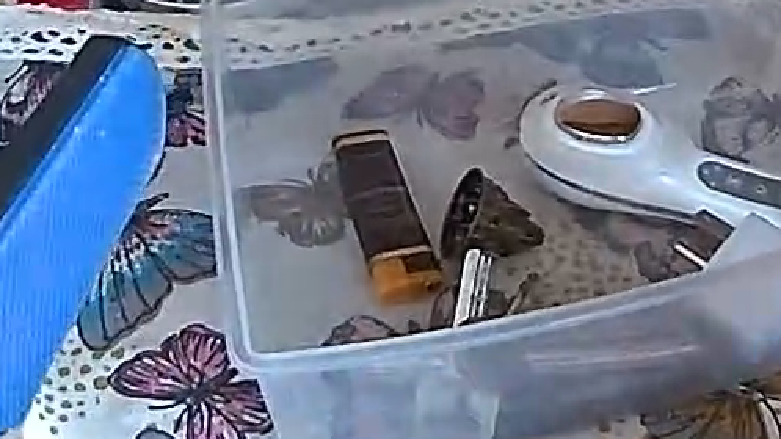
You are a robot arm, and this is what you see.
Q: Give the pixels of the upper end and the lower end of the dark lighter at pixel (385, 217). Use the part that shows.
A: (355, 131) and (417, 303)
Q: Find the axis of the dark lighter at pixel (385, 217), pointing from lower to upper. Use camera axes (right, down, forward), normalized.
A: [-0.24, -0.71, 0.67]
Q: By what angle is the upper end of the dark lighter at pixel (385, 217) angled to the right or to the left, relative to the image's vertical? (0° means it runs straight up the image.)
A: left by 20 deg
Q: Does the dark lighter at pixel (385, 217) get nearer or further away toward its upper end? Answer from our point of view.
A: further away
